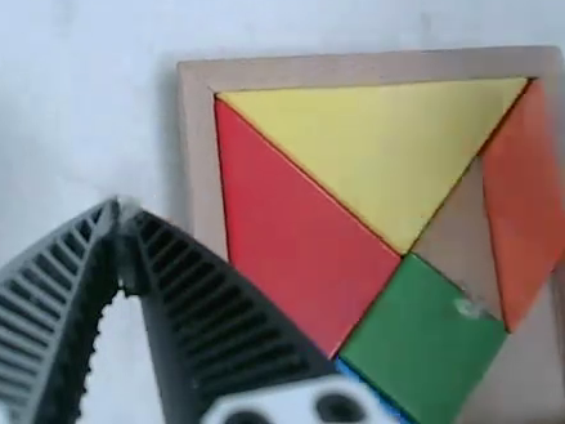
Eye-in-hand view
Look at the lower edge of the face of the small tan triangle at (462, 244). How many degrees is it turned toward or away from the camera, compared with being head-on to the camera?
away from the camera by 2 deg
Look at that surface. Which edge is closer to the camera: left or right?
the left edge
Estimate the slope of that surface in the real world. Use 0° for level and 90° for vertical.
1 deg
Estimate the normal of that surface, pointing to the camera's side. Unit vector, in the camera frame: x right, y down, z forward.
(0.31, 0.00, -0.95)
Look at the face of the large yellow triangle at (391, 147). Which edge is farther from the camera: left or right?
the right edge
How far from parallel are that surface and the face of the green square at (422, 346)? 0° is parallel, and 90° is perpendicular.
3 deg
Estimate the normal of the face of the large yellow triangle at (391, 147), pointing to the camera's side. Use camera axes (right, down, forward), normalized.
(0.29, -0.02, -0.96)
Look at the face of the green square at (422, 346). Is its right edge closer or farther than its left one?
farther
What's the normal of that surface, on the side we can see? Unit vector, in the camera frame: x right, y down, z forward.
(0.30, 0.02, -0.95)
